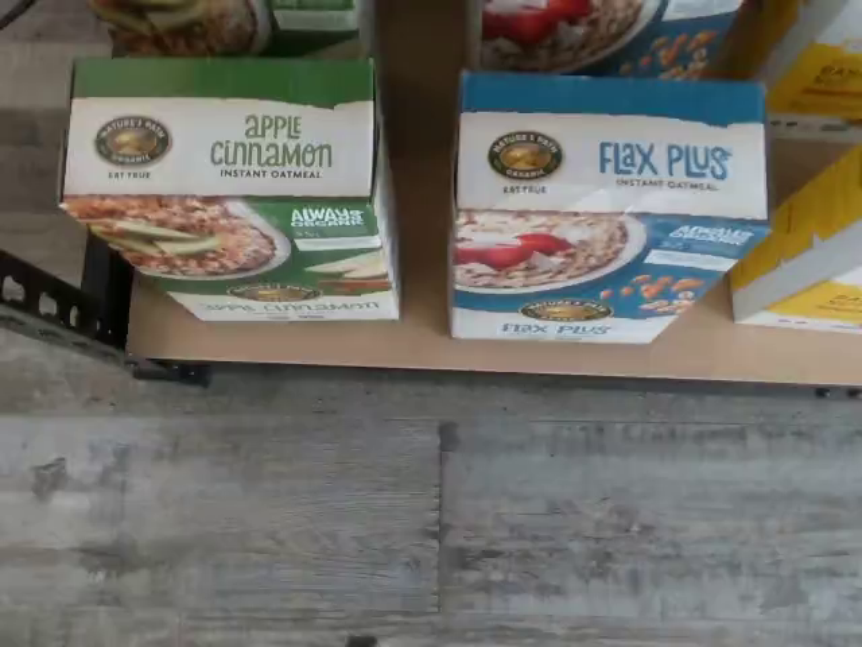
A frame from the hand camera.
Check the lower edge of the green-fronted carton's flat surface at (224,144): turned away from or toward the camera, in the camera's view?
toward
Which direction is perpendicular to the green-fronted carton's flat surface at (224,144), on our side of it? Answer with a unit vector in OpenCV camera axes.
(-0.01, -0.23, -0.97)
